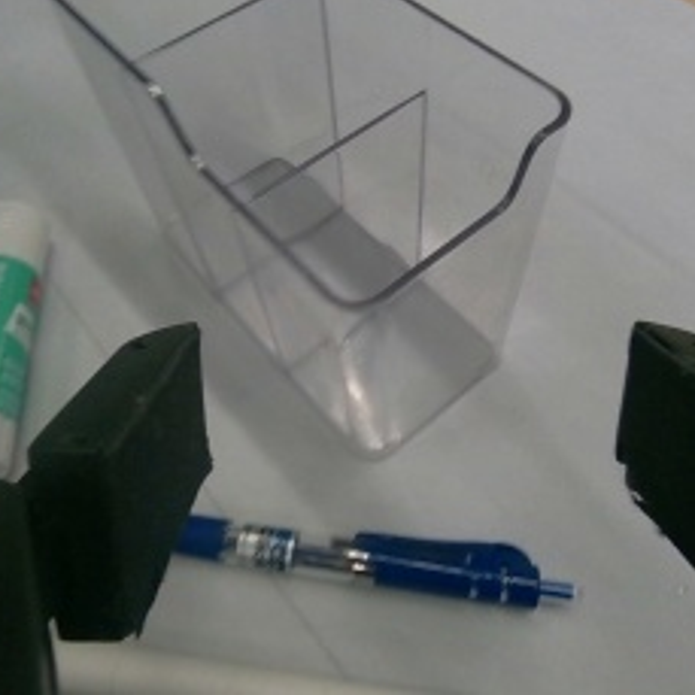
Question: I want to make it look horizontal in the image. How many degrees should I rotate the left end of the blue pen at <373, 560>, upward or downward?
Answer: Turn it 6° down

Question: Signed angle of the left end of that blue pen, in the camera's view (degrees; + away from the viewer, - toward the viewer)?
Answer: 5

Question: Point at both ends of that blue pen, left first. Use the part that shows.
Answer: <178, 538> and <575, 581>

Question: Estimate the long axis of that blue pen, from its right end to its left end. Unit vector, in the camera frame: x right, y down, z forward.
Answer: (-0.99, -0.06, 0.15)

